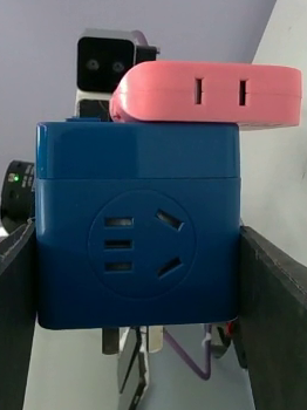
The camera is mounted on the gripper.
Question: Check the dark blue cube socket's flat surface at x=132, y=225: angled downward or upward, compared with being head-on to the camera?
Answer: downward

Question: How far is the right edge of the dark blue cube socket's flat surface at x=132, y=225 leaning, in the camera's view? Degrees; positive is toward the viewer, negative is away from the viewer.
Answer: -5

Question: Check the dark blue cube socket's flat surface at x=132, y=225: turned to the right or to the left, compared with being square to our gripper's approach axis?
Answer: to the right

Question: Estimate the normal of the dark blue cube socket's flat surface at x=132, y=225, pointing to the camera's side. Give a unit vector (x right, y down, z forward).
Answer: x=0.12, y=0.15, z=-0.98

